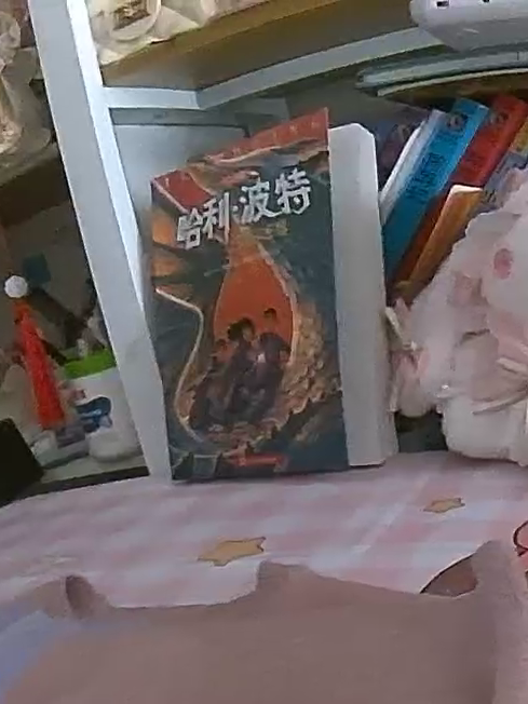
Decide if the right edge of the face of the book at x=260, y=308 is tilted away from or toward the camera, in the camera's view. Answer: toward
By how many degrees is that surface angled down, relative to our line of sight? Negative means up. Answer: -4
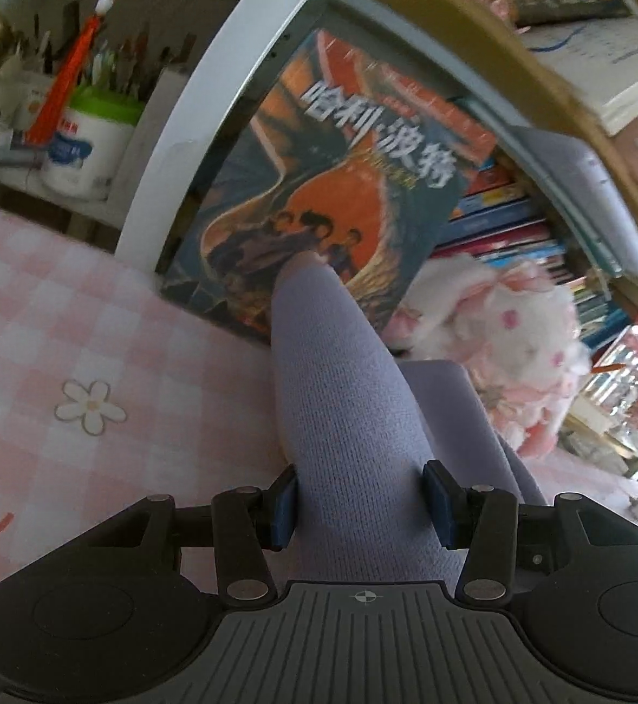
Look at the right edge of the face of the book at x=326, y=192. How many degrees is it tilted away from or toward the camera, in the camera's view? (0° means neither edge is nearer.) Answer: away by 3°
